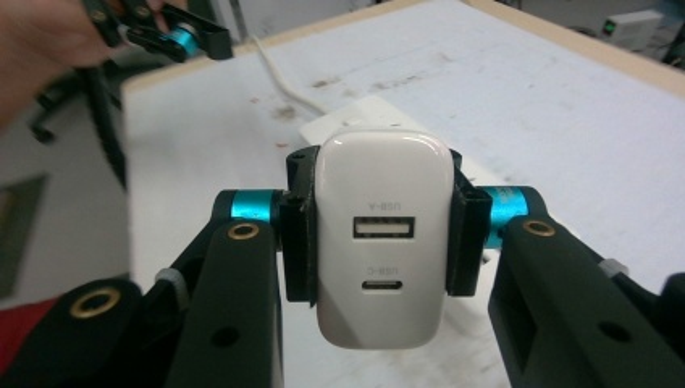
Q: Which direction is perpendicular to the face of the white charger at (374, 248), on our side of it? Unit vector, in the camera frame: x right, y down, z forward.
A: x=0.00, y=0.20, z=-0.98
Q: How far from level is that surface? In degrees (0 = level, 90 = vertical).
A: 54°.
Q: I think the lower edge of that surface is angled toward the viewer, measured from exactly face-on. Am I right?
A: Nope.
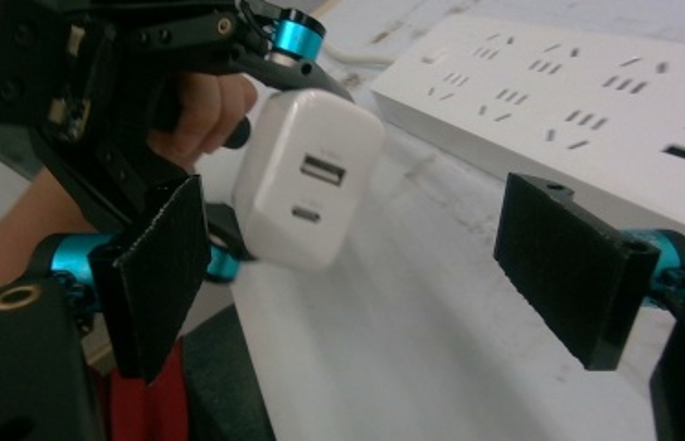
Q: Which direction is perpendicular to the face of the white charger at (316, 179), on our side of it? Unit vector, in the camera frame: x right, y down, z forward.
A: x=0.24, y=0.21, z=-0.95
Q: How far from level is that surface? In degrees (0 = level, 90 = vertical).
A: 64°.
